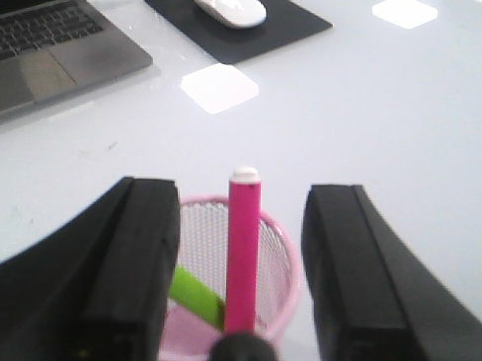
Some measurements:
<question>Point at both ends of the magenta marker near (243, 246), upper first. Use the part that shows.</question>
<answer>(245, 167) and (240, 333)</answer>
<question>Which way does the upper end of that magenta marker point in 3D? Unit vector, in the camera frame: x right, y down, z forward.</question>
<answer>(0.03, -0.95, -0.30)</answer>
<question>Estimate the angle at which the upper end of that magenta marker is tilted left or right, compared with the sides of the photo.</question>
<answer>right by 2 degrees</answer>
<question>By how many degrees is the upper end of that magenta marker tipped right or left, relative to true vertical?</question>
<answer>0 degrees</answer>
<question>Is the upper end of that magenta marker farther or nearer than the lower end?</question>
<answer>nearer</answer>
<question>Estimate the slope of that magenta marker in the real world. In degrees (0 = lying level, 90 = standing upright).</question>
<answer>60 degrees</answer>
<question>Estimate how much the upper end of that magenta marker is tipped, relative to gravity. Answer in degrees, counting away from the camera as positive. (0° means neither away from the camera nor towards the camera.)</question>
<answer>30</answer>
